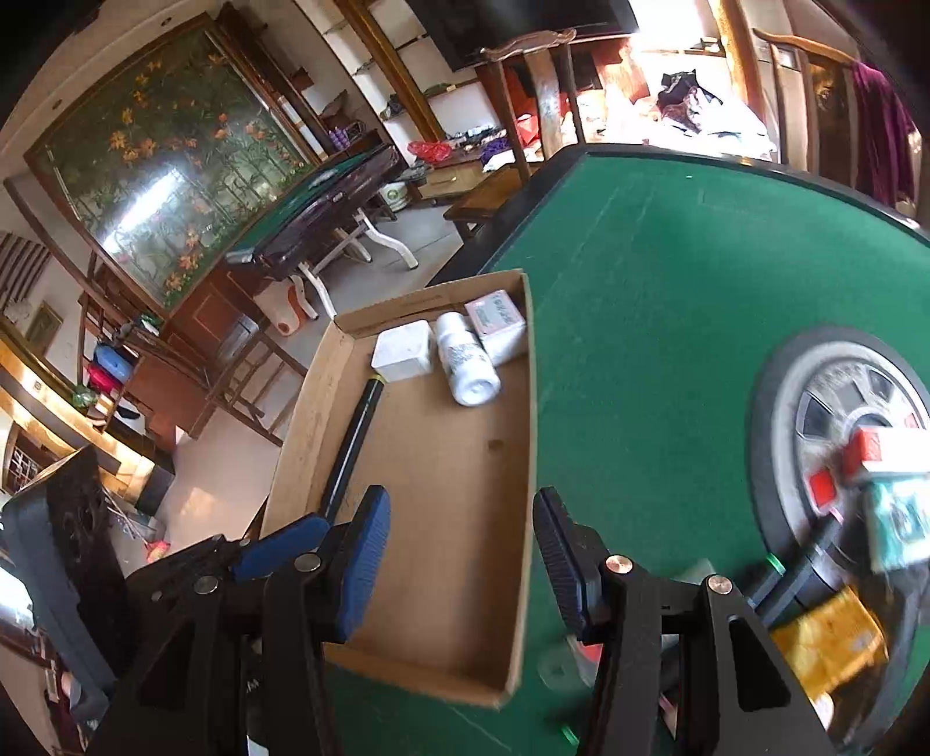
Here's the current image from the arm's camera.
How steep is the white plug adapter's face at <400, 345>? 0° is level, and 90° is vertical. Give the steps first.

Normal (right, down, forward): [-0.35, -0.57, -0.74]
Up: [-0.41, -0.57, -0.71]
Result: 4°

